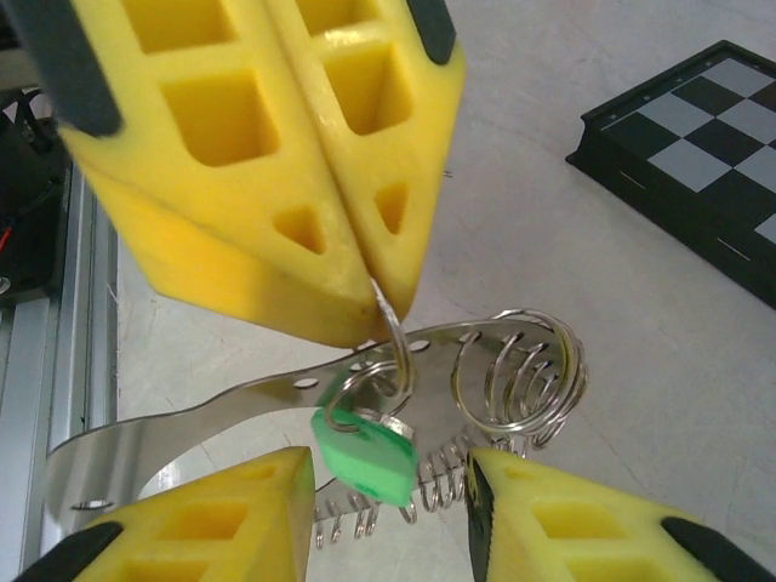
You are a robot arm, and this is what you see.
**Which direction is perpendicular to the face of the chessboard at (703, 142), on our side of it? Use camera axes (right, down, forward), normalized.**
x=-0.02, y=-0.56, z=-0.83

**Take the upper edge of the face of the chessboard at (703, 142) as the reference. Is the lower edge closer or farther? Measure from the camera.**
Closer.

